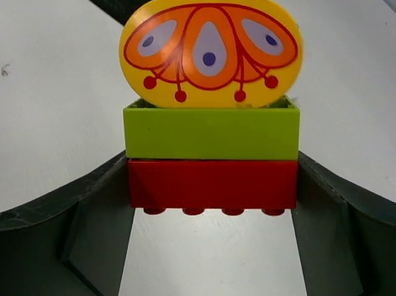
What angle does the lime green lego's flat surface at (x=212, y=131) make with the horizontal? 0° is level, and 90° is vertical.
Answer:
44 degrees
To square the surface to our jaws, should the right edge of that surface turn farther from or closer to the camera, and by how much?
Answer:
turn it 1 degree farther from the camera
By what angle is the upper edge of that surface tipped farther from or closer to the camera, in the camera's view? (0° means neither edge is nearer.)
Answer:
19 degrees closer
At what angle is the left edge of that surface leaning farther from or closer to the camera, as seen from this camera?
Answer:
2 degrees farther
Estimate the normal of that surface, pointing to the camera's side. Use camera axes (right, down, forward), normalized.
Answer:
[-0.07, 0.38, -0.92]
